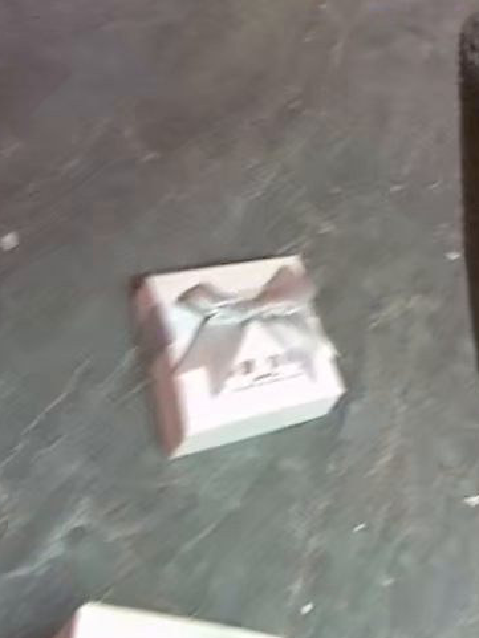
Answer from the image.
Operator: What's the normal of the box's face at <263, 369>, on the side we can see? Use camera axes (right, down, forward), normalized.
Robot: (0.34, -0.47, -0.81)
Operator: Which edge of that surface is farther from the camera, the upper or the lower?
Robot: the upper edge
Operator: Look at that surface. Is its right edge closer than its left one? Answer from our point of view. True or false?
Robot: false
